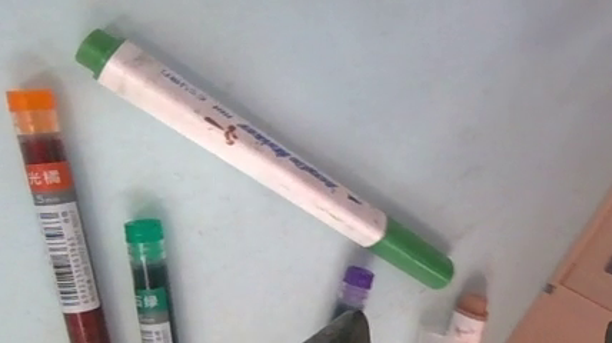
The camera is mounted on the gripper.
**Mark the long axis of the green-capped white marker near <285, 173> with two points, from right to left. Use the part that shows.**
<450, 280> and <83, 40>

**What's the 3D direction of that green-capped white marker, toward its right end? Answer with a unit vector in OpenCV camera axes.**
(0.81, 0.55, 0.22)

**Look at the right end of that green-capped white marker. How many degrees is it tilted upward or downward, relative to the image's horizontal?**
33° down

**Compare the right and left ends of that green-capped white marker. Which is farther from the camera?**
right

